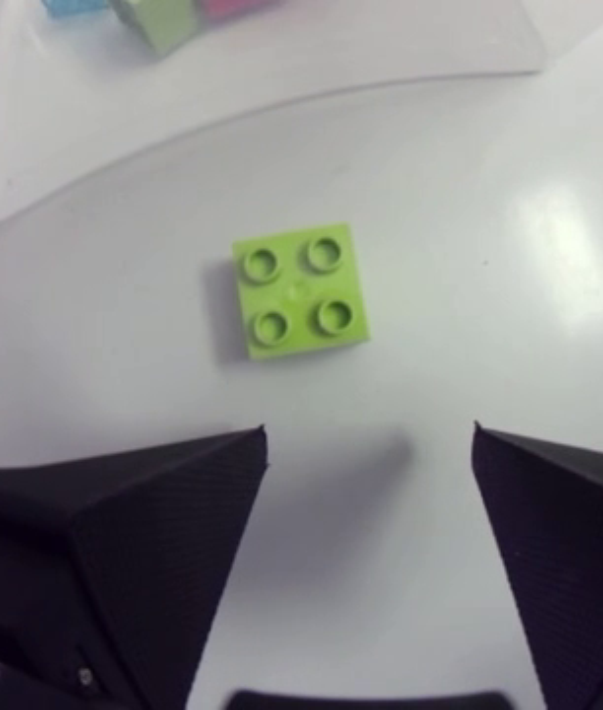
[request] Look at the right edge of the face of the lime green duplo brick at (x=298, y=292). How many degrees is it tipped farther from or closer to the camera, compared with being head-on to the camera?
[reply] 3° closer
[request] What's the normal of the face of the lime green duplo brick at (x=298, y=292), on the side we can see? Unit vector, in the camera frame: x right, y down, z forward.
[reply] (-0.04, 0.11, -0.99)
